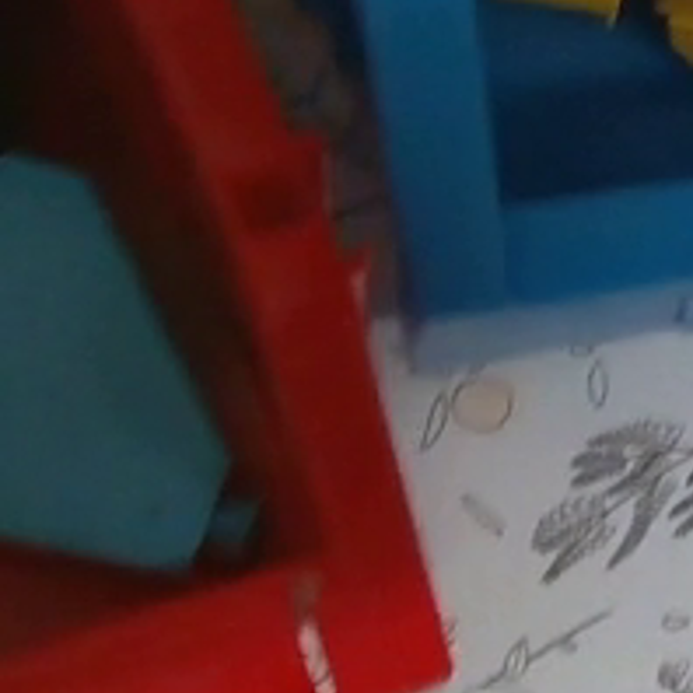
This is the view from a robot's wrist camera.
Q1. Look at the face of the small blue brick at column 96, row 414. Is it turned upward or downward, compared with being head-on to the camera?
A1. up

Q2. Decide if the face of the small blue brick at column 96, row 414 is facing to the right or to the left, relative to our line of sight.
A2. left

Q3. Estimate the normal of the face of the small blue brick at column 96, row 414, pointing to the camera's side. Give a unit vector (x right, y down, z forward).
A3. (-0.09, -0.25, -0.96)

